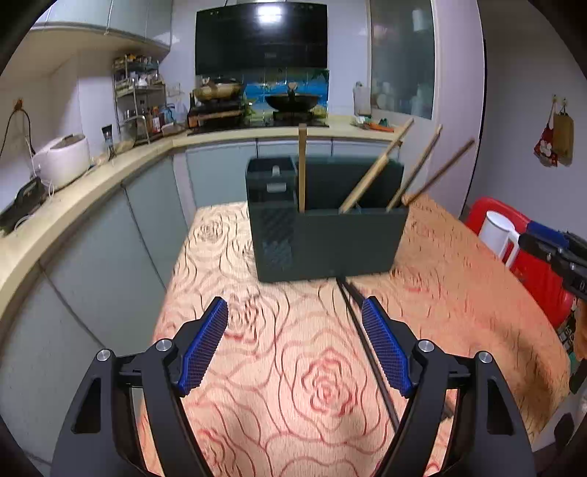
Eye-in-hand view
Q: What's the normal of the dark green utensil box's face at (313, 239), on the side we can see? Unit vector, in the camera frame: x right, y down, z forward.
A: (0.09, 0.58, -0.81)
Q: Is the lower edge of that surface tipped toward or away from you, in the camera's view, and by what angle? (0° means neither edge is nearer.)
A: 36 degrees away from me
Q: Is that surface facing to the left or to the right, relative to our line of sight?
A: to the right
